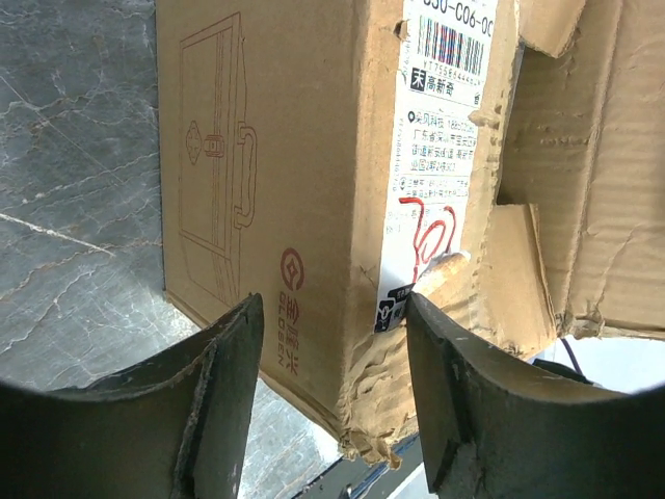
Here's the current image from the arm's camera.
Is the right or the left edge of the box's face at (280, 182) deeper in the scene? The left edge
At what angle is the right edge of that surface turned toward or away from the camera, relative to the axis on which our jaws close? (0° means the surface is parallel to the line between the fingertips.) 51 degrees toward the camera
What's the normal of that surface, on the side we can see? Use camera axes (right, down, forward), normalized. x=-0.79, y=0.10, z=-0.61
